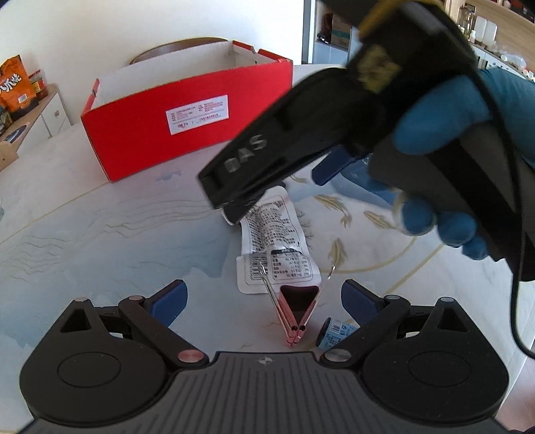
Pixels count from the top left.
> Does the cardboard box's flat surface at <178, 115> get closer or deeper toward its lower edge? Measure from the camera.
Deeper.
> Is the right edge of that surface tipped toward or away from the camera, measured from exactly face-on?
Away.
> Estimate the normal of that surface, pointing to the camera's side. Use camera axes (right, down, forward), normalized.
x=0.48, y=0.71, z=-0.51
